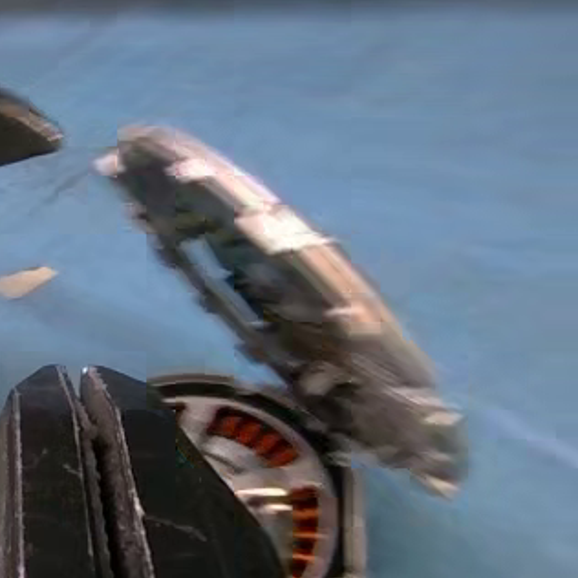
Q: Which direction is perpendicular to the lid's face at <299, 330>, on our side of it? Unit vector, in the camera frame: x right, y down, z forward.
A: x=-0.70, y=0.60, z=-0.38
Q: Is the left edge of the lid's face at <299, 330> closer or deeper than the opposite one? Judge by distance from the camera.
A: deeper
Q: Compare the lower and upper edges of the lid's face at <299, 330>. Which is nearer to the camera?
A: upper
